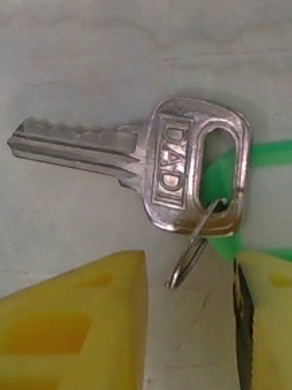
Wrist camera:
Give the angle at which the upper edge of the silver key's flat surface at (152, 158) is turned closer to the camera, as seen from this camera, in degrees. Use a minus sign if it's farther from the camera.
2
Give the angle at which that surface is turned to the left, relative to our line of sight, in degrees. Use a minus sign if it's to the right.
27
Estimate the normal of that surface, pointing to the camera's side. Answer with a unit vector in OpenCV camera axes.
[-0.46, 0.09, -0.88]
